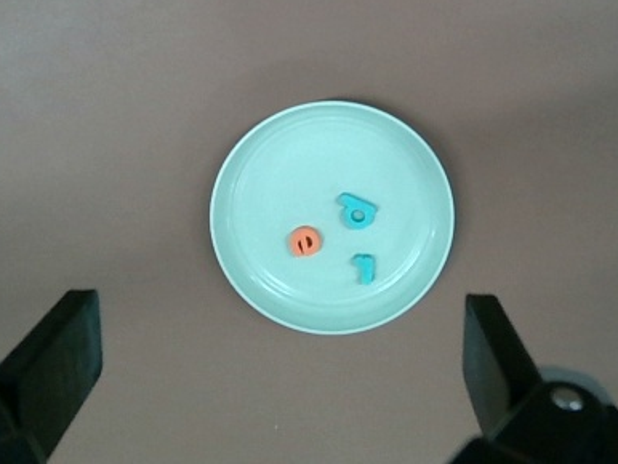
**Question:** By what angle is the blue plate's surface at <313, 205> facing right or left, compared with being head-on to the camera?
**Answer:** left by 3 degrees

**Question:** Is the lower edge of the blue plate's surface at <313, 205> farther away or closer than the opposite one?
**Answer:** farther away

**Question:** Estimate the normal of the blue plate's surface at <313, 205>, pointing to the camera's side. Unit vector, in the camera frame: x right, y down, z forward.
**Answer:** [-0.05, 0.36, -0.93]

